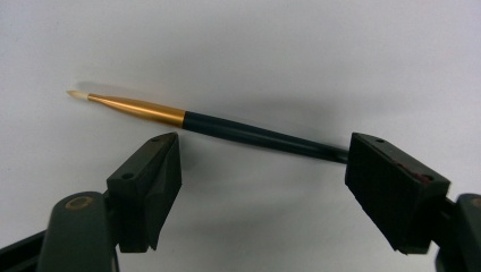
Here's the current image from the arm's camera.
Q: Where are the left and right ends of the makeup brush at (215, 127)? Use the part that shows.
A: (67, 91) and (347, 158)
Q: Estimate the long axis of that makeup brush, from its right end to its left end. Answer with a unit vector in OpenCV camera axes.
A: (-0.96, -0.23, -0.15)
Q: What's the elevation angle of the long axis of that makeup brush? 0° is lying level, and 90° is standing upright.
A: 0 degrees
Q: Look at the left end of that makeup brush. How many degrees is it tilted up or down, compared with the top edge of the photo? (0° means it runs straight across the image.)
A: 13 degrees up
